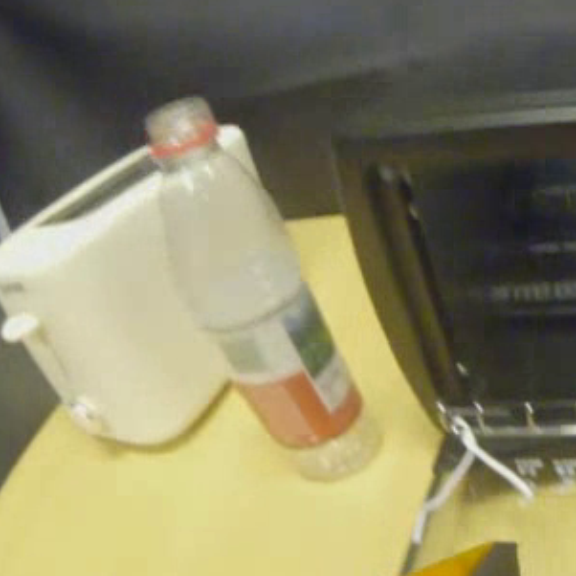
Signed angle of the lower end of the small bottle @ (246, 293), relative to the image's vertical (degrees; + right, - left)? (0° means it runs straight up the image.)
25
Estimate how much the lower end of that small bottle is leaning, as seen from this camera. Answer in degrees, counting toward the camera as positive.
-20
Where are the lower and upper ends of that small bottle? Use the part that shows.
(350, 473) and (175, 102)
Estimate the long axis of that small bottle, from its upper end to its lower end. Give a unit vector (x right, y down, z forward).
[0.37, 0.87, 0.32]
